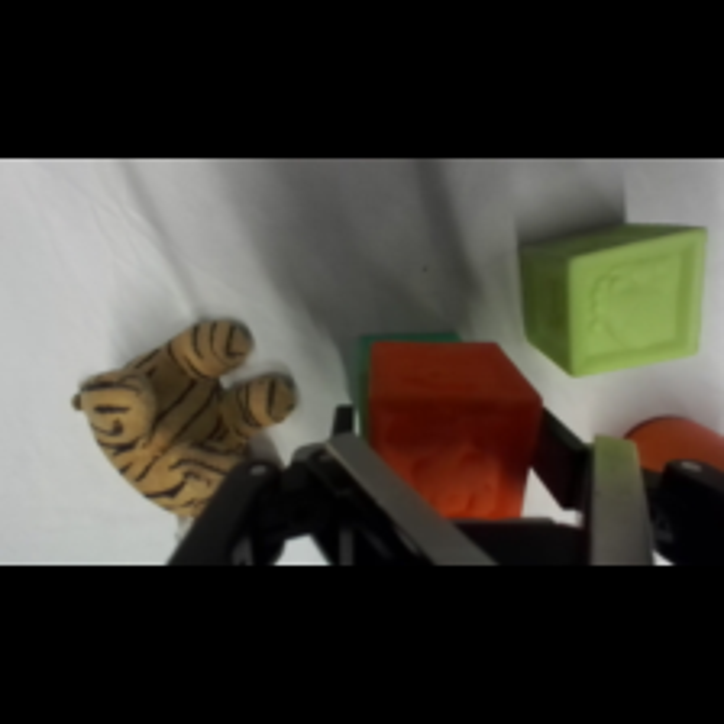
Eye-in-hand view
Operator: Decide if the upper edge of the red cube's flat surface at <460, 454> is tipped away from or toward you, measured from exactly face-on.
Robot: Toward me.
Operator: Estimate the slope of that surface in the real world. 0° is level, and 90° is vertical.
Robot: 6 degrees.
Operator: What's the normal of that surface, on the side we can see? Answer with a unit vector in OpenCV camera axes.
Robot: (0.02, 0.22, -0.97)
